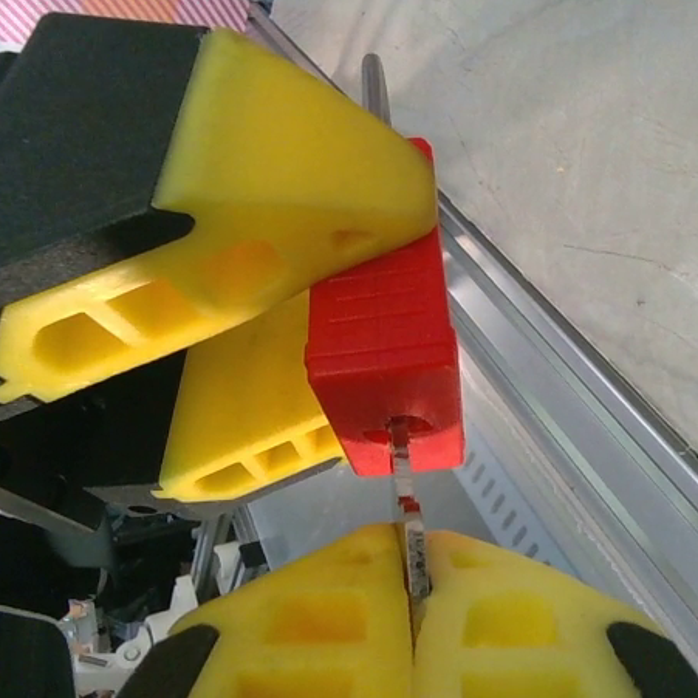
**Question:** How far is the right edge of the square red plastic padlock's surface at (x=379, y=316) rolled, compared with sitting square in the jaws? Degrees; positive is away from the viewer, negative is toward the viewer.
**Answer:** -8

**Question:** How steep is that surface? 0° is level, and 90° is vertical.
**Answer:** 56°.

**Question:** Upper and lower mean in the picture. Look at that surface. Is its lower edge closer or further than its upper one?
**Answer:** Closer.

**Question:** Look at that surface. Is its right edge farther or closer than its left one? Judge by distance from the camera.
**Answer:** Closer.

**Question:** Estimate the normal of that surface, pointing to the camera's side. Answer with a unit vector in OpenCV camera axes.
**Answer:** x=-0.23, y=-0.47, z=-0.85

